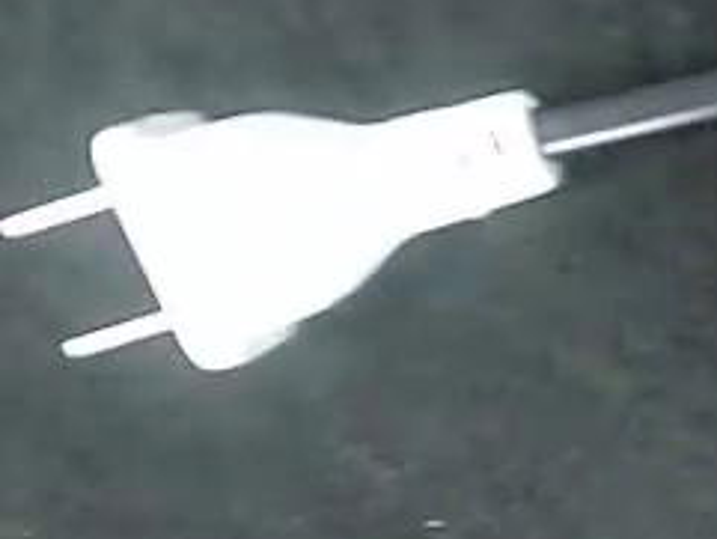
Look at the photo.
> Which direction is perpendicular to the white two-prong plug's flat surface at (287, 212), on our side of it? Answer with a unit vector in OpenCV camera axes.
(-0.42, 0.28, -0.86)
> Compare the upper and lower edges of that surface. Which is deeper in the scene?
the lower edge
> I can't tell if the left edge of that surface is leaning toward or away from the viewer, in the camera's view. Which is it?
away from the viewer
